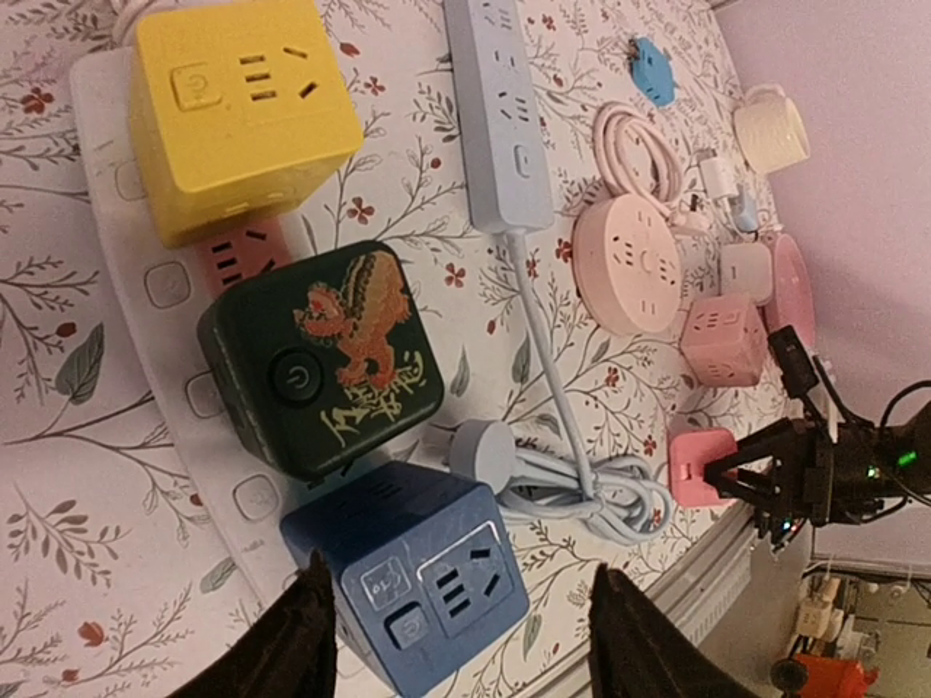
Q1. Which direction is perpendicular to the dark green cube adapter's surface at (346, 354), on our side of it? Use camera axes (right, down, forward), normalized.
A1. x=0.58, y=-0.05, z=-0.81

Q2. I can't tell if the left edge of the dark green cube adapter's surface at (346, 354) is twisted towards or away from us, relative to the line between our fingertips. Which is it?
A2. Towards us.

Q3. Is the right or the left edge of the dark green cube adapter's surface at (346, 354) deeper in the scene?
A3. The right edge.

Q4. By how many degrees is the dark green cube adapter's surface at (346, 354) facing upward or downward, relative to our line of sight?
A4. 3 deg upward.

